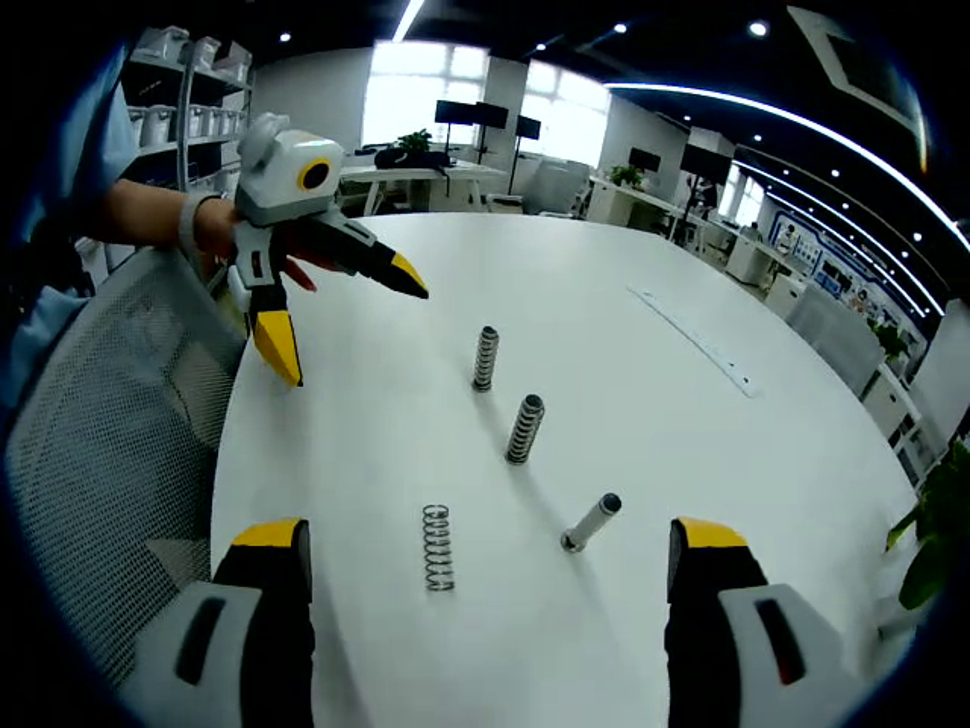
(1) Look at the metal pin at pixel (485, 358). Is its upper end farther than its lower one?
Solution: Nope
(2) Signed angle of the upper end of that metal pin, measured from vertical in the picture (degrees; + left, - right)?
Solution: -10
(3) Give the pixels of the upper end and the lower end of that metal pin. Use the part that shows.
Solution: (491, 327) and (480, 390)
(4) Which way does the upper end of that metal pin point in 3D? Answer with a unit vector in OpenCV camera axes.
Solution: (0.13, -0.77, -0.62)
